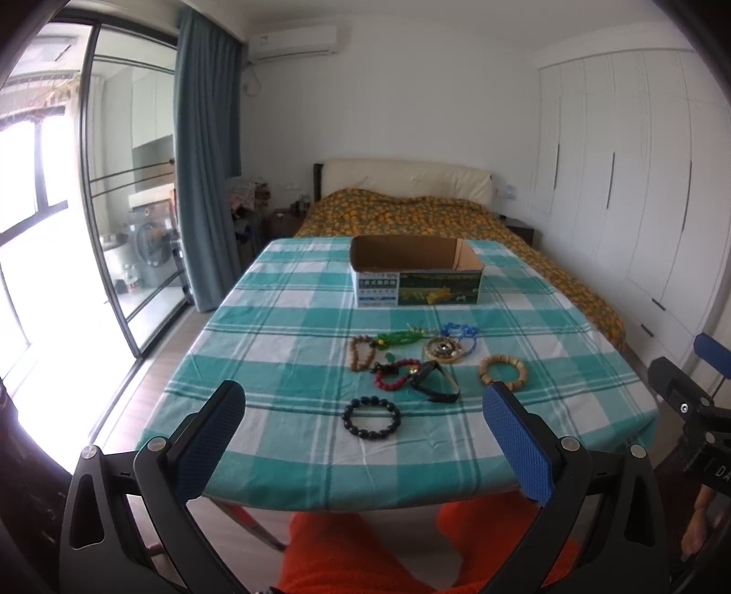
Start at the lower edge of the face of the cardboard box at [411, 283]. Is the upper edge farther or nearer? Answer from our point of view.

Nearer

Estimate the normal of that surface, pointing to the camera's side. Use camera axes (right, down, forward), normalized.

(0.04, 0.52, -0.86)

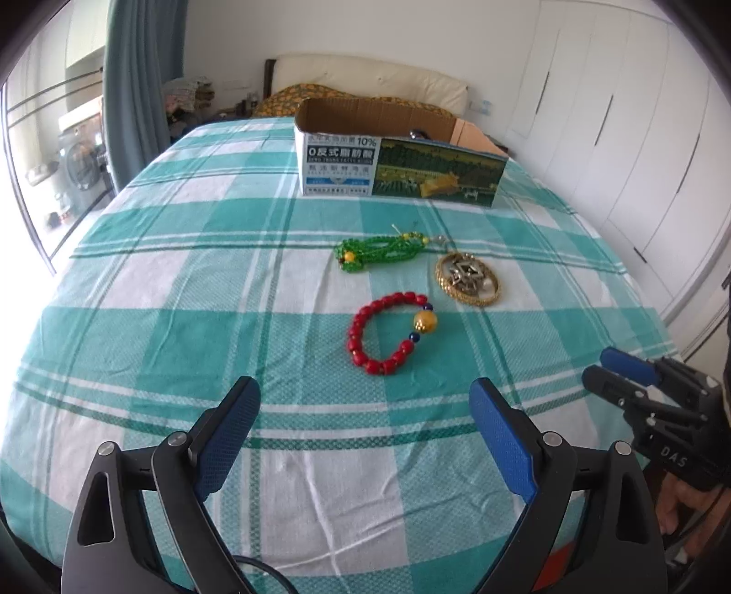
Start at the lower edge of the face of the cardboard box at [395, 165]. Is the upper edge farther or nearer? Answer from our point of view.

Nearer

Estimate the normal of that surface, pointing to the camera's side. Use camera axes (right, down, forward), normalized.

(0.16, 0.76, -0.63)

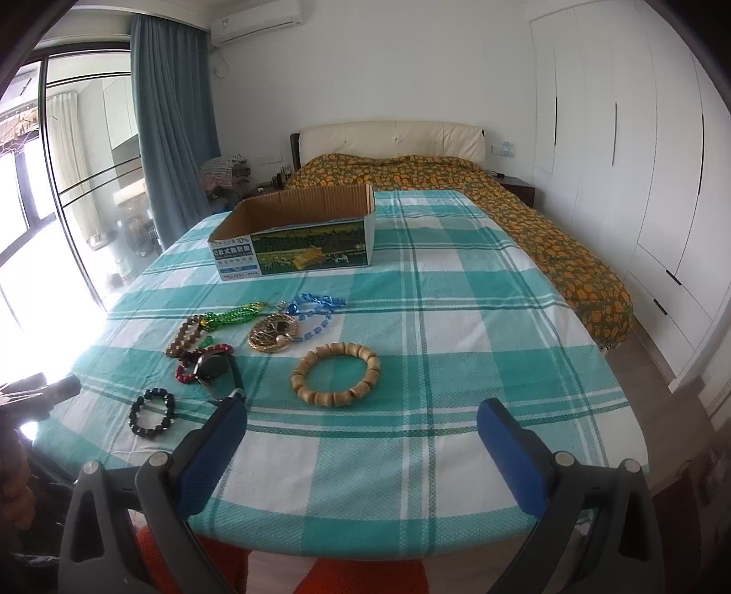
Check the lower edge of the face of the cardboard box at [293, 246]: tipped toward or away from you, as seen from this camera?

Away

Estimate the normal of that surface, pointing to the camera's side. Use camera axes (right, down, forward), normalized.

(0.02, 0.61, -0.79)

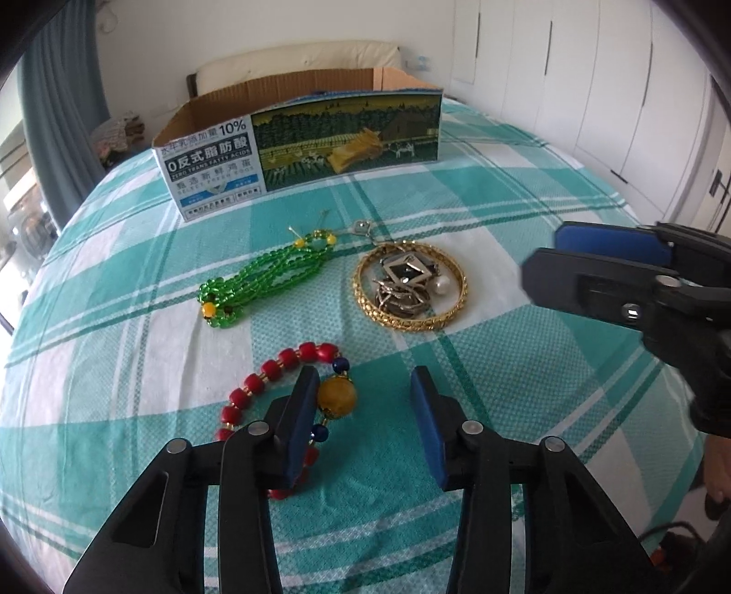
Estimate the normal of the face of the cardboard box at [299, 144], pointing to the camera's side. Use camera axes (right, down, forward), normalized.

(0.37, 0.73, -0.57)

